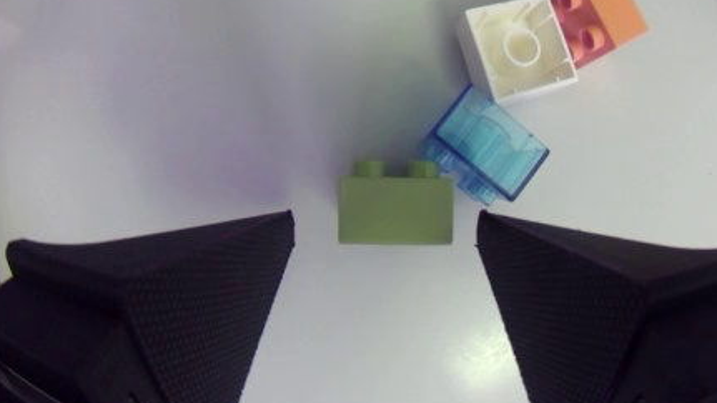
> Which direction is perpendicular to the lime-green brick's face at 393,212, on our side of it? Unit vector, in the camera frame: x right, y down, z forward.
(-0.08, 0.08, -0.99)
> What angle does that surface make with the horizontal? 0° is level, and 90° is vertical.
1°
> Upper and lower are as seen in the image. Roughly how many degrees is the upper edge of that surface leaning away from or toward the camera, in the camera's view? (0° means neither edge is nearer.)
6° toward
